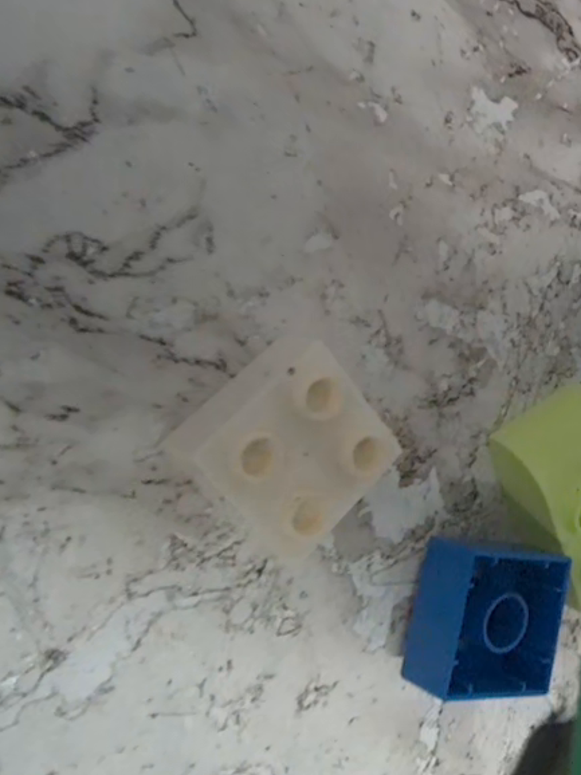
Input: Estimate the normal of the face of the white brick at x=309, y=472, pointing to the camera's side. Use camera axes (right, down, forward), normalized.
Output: (0.32, -0.13, -0.94)
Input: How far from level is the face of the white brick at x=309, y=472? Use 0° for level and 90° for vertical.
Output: 14 degrees
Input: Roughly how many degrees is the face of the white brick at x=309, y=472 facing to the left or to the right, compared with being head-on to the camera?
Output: 20 degrees right
